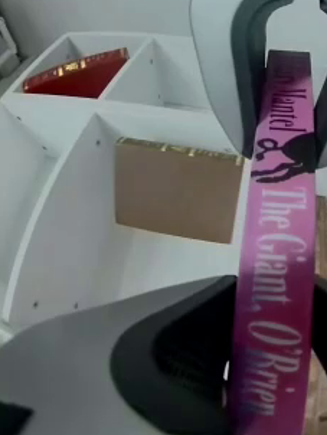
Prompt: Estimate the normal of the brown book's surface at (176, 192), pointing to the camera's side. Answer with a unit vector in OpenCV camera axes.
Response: (-0.34, 0.43, -0.84)

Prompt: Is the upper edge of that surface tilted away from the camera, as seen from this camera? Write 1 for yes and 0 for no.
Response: 0

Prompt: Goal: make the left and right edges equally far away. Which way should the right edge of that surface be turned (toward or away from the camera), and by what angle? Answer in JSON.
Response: {"turn": "away", "degrees": 18}

